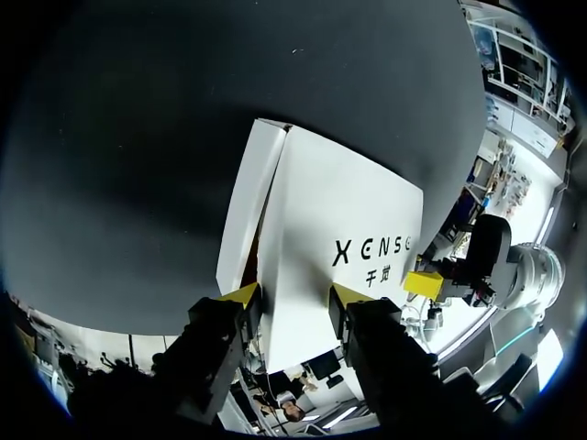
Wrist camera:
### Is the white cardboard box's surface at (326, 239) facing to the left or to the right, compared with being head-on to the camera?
right

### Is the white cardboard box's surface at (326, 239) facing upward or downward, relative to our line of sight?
down

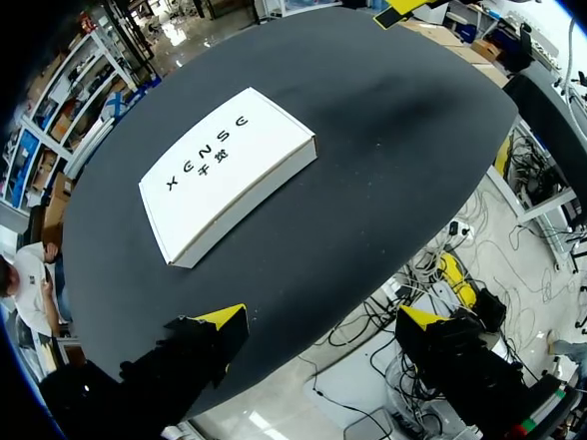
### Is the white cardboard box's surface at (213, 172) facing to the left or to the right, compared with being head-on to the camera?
left

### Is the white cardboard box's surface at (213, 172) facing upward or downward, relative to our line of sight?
up

